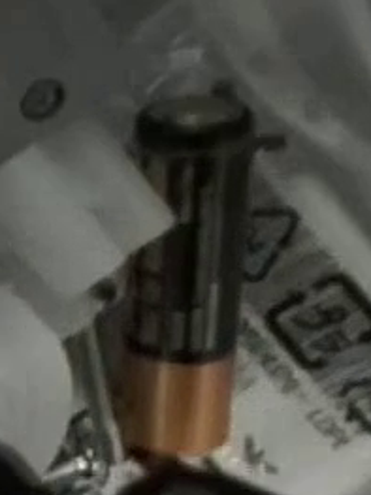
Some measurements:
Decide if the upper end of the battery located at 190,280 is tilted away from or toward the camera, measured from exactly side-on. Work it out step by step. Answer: Ends: upper 213,94; lower 168,462
Axis, lower to upper (right, down, forward): (0.09, -0.96, -0.28)
Result: toward
